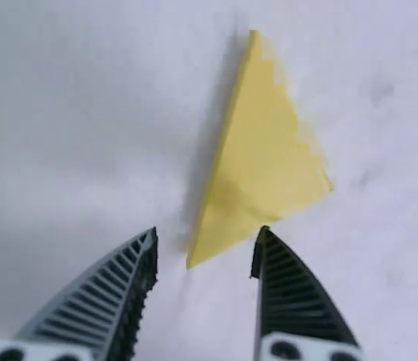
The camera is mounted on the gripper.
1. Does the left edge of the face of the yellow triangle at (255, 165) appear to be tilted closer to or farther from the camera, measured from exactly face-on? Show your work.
Normal (right, down, forward): x=0.07, y=0.34, z=-0.94
Result: Closer.
